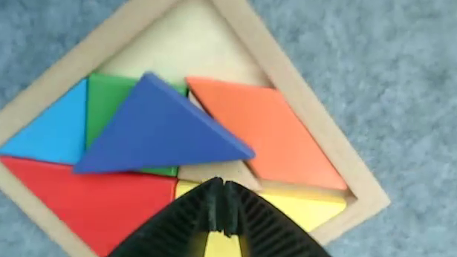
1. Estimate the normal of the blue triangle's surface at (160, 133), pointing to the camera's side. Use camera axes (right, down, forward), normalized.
x=-0.09, y=0.24, z=-0.97
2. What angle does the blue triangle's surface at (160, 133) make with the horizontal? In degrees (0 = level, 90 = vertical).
2°.
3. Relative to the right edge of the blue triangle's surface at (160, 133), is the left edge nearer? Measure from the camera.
No.
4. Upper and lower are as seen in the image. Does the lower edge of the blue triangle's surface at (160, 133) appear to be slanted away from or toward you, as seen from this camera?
Away from me.
